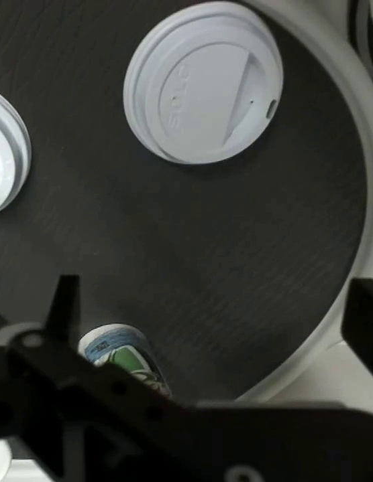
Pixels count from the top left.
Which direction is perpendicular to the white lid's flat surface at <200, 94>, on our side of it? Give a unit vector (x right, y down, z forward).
[0.32, 0.57, -0.76]
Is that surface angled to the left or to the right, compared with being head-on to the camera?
to the right
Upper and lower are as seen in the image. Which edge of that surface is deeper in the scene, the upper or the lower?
the lower edge
